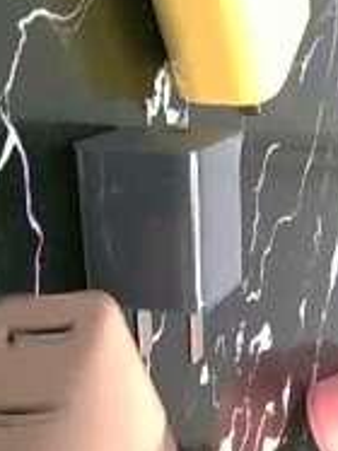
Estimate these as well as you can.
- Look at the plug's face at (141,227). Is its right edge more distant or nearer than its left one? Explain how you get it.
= Normal (right, down, forward): [-0.39, 0.23, -0.89]
Result: Nearer
